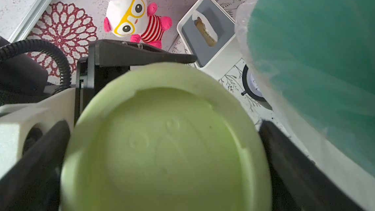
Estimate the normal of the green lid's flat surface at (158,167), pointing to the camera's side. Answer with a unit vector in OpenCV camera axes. [0.07, 0.26, -0.96]
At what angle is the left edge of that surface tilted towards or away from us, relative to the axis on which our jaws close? away by 1 deg
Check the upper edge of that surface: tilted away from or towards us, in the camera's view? towards
